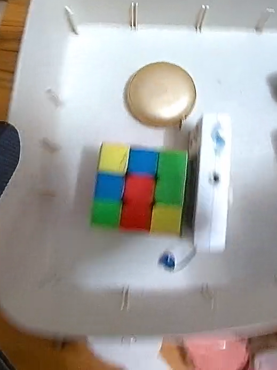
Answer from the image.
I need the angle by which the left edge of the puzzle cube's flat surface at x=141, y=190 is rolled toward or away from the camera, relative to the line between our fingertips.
Toward the camera by 1°.
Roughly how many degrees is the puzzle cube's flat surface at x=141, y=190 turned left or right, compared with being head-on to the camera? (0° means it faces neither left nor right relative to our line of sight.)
Right by 1°.
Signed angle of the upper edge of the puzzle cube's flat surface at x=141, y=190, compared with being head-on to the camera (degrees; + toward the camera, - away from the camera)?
-2
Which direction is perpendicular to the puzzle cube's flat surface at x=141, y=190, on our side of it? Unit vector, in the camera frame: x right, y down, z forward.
x=0.01, y=-0.05, z=-1.00
